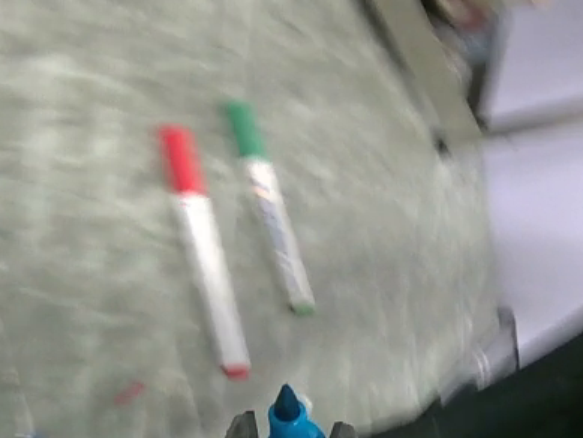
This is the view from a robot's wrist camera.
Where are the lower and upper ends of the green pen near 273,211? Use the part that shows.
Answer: 307,314 and 236,99
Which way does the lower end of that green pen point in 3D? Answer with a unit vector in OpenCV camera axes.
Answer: (0.30, 0.92, 0.24)
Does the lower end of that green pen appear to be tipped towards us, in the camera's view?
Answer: No
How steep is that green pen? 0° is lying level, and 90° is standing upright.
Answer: 0°
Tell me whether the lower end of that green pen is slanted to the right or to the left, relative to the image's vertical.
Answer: Right
